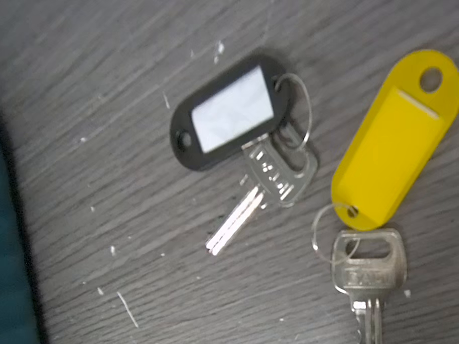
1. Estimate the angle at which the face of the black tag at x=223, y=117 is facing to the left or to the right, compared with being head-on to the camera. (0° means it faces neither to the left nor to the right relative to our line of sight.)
to the left by 38°
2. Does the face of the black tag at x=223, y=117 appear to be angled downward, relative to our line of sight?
no
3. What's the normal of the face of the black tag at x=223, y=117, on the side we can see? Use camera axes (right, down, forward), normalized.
[-0.60, -0.07, -0.80]
